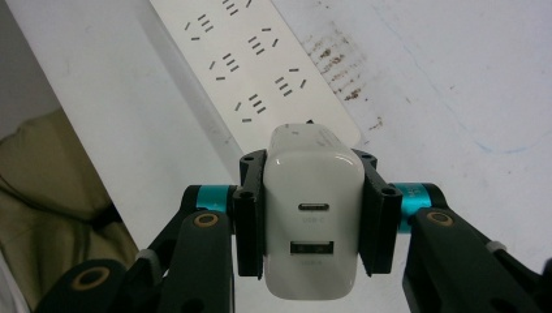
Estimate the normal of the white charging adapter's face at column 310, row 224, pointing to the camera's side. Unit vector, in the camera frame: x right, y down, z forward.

x=0.01, y=0.23, z=-0.97

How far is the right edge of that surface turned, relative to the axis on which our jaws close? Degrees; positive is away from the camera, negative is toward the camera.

0

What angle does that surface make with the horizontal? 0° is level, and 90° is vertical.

20°

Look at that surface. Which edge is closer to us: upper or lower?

Upper

